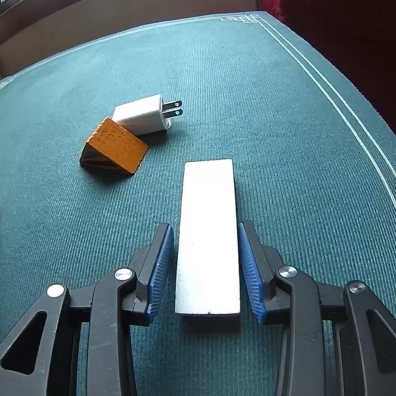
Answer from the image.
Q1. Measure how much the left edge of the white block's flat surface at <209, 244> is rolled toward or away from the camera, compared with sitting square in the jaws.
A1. 7 deg away from the camera

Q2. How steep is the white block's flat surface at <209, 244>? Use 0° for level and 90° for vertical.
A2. 1 deg

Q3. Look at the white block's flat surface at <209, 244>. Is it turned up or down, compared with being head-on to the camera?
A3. up

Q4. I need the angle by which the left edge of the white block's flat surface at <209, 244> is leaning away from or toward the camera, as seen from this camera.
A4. 7 deg away from the camera

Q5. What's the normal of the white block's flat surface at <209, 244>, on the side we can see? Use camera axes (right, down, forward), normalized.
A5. (-0.15, -0.54, -0.83)

